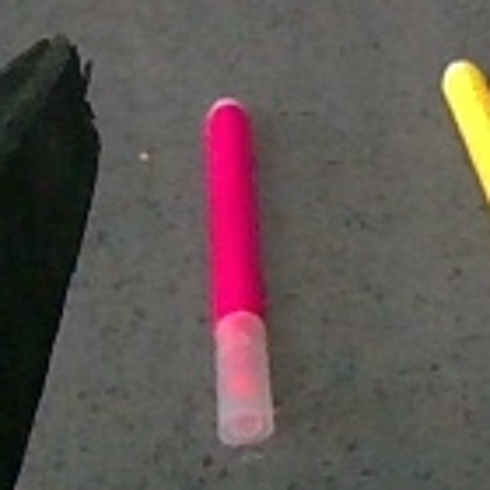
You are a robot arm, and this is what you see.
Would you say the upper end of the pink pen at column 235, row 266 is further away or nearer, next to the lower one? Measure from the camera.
further away
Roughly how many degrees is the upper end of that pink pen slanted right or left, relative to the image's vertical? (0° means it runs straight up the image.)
4 deg left
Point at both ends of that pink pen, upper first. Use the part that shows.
column 225, row 99 and column 246, row 444
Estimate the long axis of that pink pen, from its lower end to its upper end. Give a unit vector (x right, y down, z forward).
x=-0.08, y=-0.75, z=0.65
